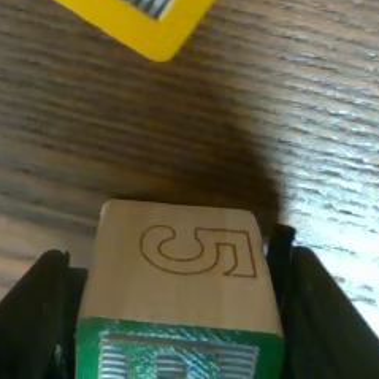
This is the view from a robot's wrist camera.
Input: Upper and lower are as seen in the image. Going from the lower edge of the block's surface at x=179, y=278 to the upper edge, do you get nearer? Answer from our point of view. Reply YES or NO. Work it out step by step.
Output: Normal (right, down, forward): x=0.08, y=-0.82, z=-0.57
Result: NO
